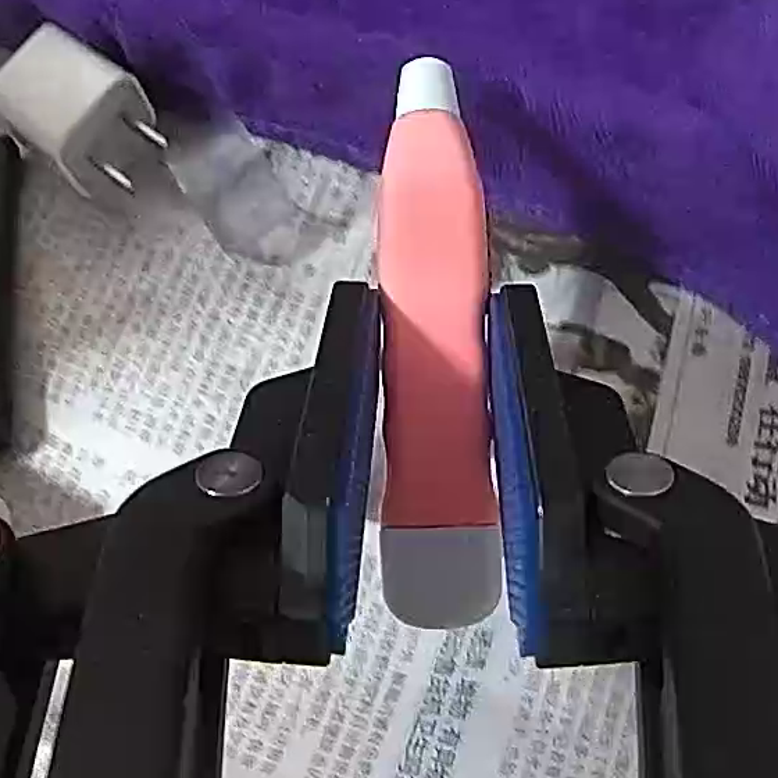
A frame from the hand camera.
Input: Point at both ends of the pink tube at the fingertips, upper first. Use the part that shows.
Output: 424,58 and 448,628
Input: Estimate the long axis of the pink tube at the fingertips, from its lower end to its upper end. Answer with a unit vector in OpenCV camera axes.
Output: (-0.02, -0.97, 0.25)
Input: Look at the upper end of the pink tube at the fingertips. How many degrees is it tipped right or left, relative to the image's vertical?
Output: left by 2 degrees
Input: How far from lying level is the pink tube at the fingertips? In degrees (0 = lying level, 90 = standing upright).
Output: 1 degree
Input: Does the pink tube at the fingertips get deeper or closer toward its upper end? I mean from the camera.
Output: deeper
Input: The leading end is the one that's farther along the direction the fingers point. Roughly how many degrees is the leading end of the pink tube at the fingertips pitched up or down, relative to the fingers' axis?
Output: up by 41 degrees
